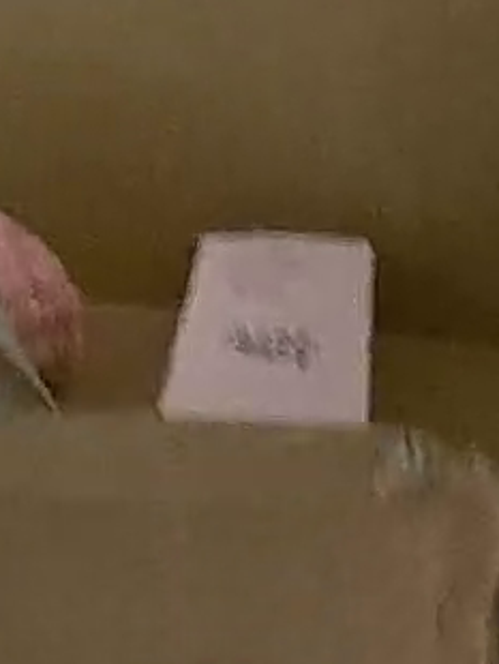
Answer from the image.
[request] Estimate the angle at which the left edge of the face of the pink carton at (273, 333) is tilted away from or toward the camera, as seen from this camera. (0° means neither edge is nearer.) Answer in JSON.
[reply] {"direction": "away", "degrees": 2}
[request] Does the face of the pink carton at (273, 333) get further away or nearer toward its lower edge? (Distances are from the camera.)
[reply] nearer
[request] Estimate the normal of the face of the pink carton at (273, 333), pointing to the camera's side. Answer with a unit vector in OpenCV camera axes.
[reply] (-0.03, -0.87, -0.48)
